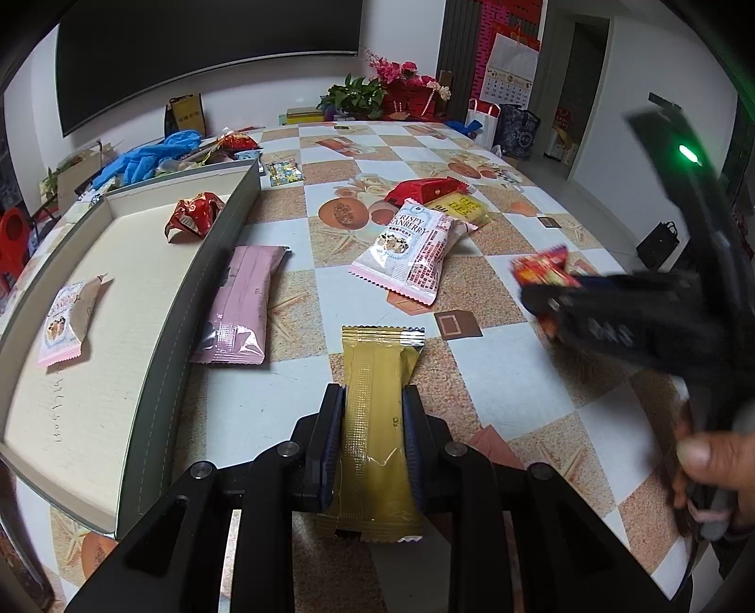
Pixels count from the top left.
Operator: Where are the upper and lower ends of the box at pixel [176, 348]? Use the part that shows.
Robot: [263, 166] and [145, 546]
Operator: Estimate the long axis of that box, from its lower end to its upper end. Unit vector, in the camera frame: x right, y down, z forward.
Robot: x=-0.08, y=-0.75, z=0.65
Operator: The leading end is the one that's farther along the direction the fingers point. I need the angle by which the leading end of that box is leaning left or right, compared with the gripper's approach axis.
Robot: 5 degrees left.
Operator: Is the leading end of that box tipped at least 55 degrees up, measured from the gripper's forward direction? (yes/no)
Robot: No.
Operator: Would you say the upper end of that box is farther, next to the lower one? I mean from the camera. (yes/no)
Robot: Yes.
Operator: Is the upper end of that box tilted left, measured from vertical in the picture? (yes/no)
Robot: No.
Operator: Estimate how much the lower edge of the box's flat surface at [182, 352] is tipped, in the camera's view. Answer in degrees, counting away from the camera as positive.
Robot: 4
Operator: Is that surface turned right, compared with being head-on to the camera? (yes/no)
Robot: Yes.
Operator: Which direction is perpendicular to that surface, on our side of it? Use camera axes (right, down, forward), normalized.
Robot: x=0.99, y=0.03, z=0.16
